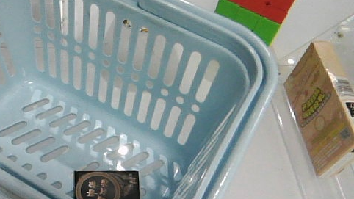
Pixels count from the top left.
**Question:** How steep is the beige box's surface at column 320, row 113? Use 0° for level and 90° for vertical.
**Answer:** 90°.

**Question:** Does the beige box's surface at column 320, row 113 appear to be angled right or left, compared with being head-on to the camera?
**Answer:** Left.

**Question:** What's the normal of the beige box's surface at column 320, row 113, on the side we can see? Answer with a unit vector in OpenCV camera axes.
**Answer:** x=-0.96, y=-0.03, z=-0.26

